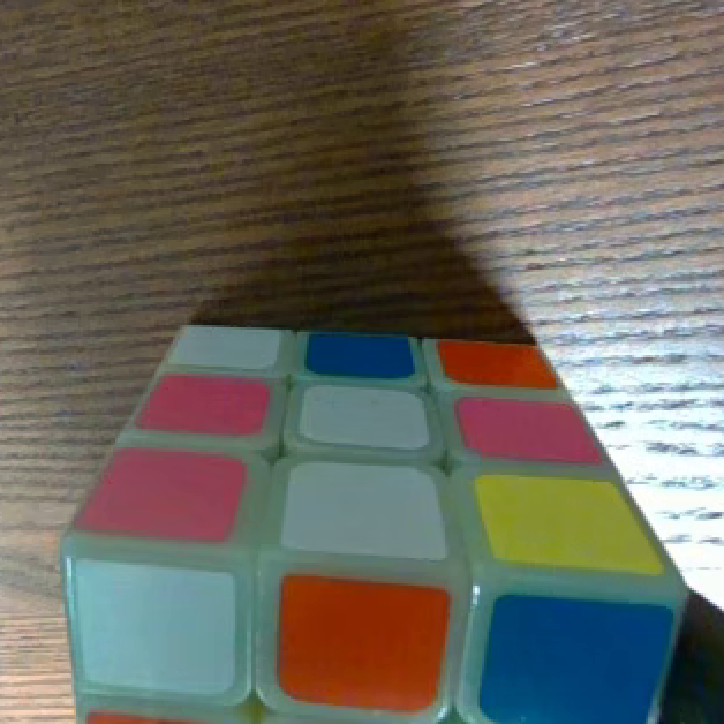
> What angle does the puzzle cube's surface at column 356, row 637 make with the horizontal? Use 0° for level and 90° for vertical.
3°
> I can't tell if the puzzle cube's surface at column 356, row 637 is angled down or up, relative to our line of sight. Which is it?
down
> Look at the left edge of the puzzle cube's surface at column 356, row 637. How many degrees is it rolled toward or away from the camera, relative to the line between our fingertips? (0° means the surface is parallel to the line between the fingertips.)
away from the camera by 7°
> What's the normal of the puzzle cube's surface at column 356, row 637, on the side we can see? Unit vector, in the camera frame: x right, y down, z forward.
x=0.01, y=0.35, z=-0.94
